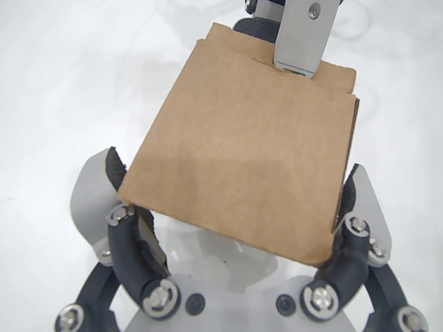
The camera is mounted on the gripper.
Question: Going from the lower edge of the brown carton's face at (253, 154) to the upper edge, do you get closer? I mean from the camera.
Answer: Nope.

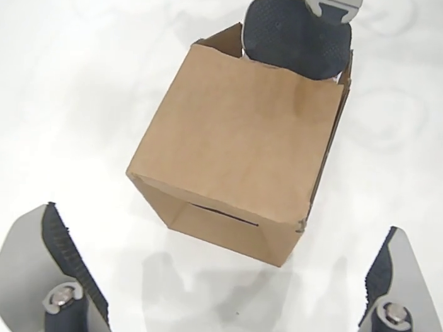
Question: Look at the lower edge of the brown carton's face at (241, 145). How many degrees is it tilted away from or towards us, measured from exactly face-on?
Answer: Towards us by 33 degrees.

